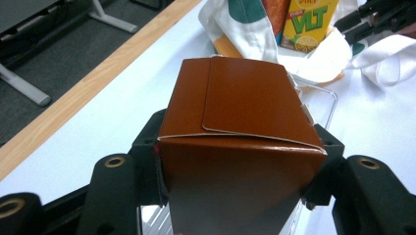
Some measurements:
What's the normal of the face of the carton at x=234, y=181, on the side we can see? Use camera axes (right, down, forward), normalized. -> x=-0.05, y=0.58, z=-0.81
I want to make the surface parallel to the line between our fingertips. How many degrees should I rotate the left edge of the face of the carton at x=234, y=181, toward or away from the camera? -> turn it toward the camera by 2 deg
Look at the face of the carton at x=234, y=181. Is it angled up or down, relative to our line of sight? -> down
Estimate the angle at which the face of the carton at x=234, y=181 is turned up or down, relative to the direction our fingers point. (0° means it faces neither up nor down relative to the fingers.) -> down by 17 deg
